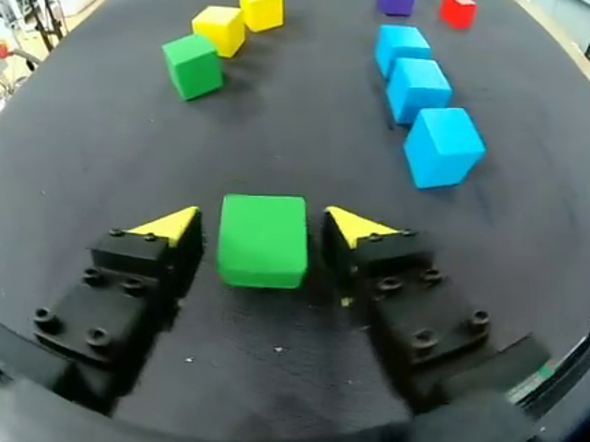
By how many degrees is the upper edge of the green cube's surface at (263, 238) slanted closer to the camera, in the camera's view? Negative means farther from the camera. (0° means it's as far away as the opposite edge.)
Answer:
-22
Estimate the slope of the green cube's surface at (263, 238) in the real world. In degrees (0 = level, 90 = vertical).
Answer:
3 degrees
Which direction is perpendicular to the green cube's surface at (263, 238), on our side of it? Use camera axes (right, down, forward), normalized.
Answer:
x=0.05, y=-0.44, z=-0.90
